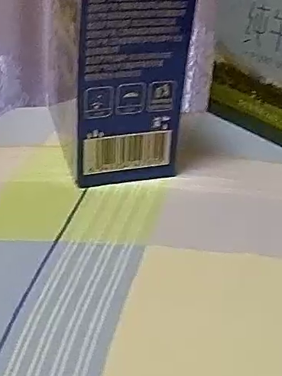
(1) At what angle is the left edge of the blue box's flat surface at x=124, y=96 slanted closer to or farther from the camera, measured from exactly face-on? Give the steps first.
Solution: Normal (right, down, forward): (0.25, 0.48, -0.84)
Result: closer to the camera by 13 degrees
